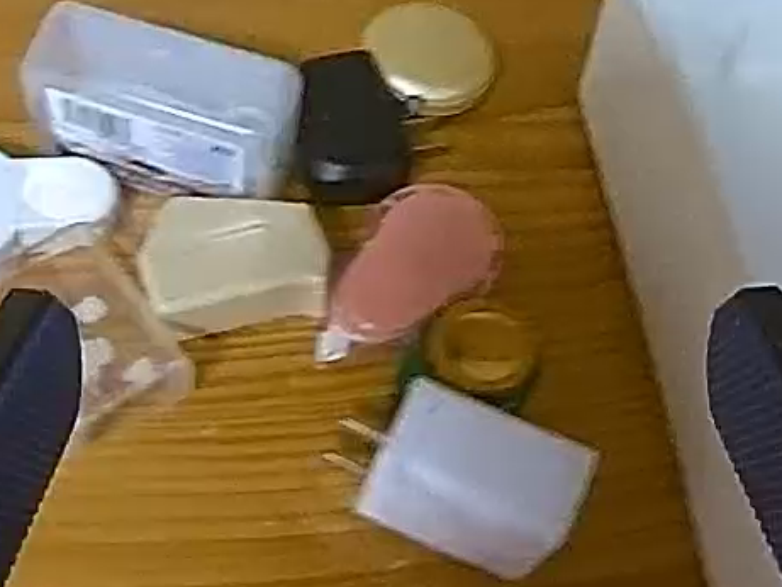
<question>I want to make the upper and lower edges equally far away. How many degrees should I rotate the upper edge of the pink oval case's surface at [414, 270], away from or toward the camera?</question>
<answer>turn it toward the camera by 30°</answer>
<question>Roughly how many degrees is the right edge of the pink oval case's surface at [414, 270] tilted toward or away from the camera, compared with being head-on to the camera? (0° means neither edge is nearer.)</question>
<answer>away by 11°</answer>
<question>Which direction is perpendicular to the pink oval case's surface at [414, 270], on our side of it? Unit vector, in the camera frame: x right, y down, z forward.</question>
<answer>(0.16, -0.47, -0.87)</answer>
